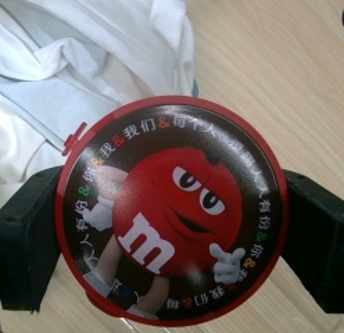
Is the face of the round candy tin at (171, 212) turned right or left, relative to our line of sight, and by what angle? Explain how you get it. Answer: Normal (right, down, forward): [0.12, 0.10, -0.99]
Result: 7° right
